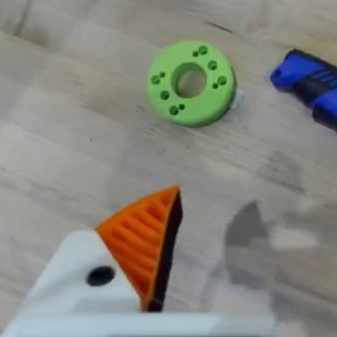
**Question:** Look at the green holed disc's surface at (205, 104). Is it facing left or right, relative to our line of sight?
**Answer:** left

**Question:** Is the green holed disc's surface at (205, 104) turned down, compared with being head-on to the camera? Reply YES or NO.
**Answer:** NO

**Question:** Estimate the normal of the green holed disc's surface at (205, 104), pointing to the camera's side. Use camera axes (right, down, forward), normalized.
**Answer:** x=-0.31, y=-0.12, z=-0.94

